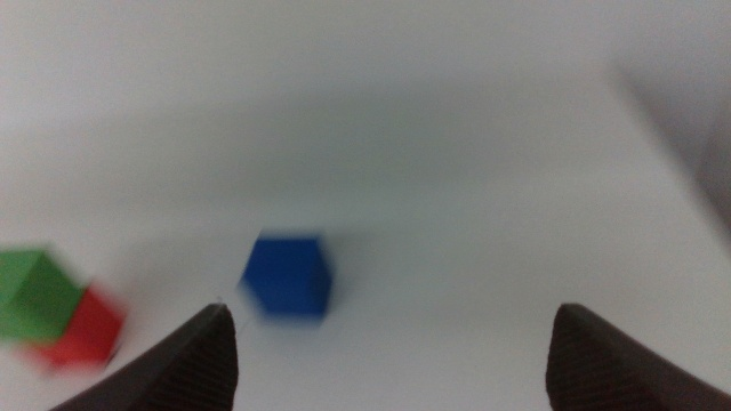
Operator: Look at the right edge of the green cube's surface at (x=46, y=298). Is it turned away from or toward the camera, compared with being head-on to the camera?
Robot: away
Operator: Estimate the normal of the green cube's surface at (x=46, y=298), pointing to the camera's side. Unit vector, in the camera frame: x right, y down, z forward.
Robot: [0.97, -0.06, -0.25]
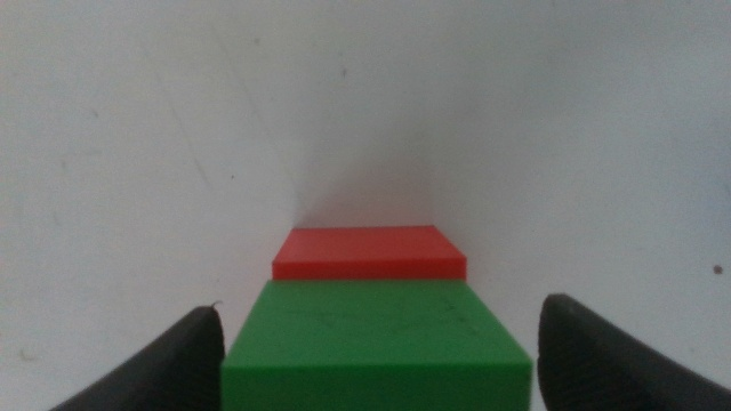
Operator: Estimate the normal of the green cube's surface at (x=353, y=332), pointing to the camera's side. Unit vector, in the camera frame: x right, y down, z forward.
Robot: [0.07, -0.99, -0.14]
